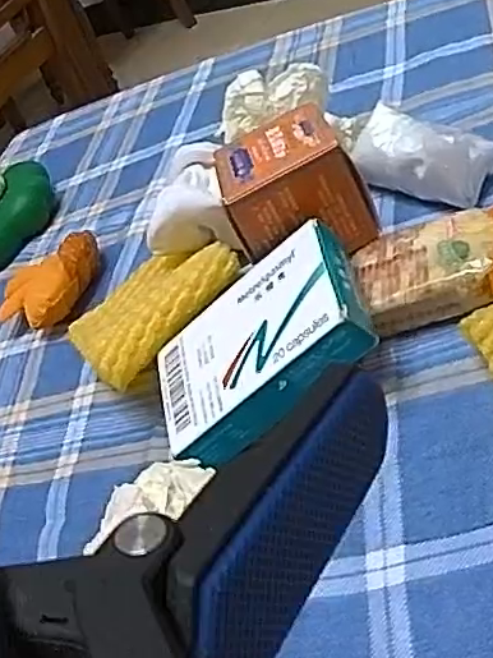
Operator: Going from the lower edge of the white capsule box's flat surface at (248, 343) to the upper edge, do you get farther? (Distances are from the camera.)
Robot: Yes
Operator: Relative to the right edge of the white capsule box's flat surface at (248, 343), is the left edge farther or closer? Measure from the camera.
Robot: Farther
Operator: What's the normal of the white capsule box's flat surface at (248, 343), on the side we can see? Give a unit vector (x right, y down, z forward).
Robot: (-0.70, -0.41, -0.59)
